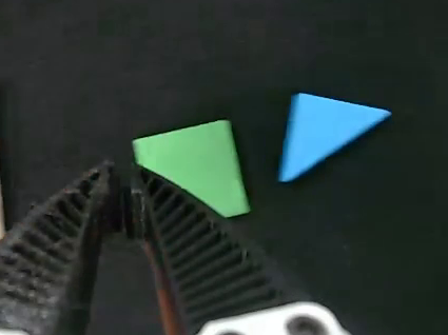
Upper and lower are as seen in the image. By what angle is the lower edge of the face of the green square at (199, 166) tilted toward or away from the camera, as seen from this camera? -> toward the camera by 5°
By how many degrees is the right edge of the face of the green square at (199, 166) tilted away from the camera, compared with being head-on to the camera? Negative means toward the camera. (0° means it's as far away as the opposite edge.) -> 8
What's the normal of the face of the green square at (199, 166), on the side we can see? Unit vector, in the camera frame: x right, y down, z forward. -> x=0.18, y=-0.09, z=-0.98
